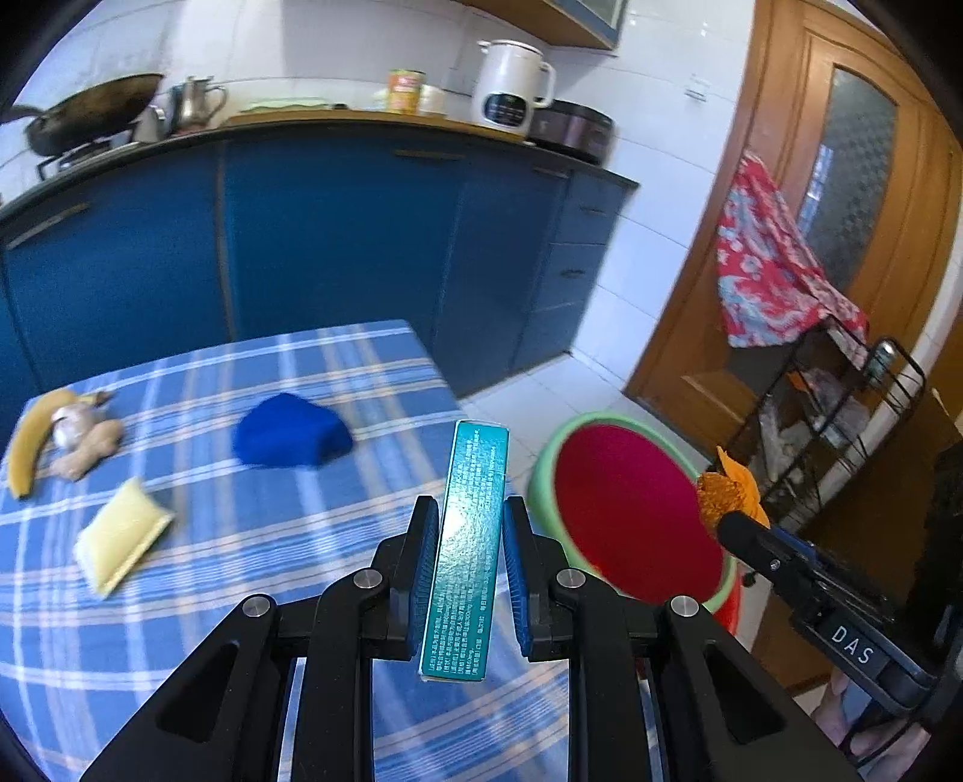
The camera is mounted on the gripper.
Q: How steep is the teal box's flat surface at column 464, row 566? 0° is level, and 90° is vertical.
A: 17°.
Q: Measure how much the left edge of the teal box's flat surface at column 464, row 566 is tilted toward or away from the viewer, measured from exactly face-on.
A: 4° toward.
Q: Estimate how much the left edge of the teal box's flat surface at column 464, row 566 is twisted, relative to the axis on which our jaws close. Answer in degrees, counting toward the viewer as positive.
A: 4
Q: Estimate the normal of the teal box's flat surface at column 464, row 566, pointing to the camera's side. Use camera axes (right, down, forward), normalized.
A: (0.11, -0.56, -0.82)
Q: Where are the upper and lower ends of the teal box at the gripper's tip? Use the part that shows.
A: column 483, row 422 and column 450, row 682
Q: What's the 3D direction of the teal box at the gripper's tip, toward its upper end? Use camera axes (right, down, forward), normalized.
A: (0.10, -0.81, 0.57)
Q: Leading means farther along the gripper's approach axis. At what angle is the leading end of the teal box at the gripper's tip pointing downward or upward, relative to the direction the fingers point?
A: 43° up.
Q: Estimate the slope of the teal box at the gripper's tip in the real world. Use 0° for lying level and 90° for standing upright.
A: 16°.
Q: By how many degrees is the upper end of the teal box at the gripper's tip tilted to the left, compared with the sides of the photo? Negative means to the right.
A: -7
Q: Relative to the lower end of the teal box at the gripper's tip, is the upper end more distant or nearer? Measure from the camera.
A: More distant.
